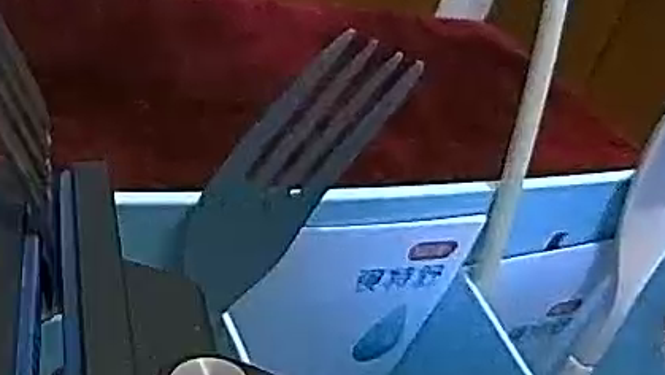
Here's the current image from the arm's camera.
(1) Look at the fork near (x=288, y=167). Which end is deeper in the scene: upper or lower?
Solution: Lower
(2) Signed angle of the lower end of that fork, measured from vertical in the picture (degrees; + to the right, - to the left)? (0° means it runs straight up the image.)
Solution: -37
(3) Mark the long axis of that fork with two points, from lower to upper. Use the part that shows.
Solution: (x=187, y=296) and (x=383, y=34)
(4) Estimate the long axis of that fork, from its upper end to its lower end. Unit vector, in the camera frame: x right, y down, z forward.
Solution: [-0.57, 0.73, 0.37]
